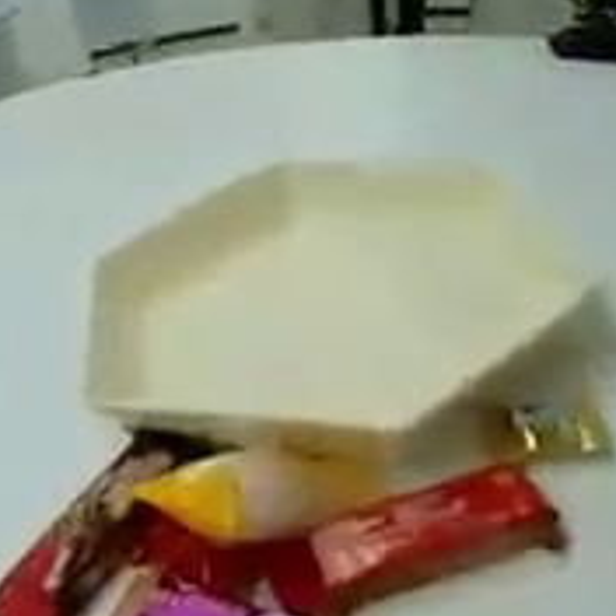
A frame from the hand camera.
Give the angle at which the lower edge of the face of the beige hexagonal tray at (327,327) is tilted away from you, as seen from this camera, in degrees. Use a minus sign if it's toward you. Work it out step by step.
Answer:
Normal (right, down, forward): x=-0.15, y=-0.83, z=-0.54
Result: -55
